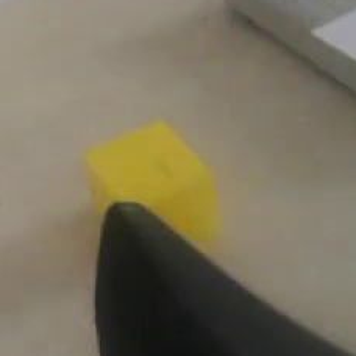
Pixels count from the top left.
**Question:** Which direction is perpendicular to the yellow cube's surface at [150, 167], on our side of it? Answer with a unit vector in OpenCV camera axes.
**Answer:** [-0.06, -0.68, -0.73]

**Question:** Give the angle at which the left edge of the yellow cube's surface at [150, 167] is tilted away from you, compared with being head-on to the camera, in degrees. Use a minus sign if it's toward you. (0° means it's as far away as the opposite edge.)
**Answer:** 7

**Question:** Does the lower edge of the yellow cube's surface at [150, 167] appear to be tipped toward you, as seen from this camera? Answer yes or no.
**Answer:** yes

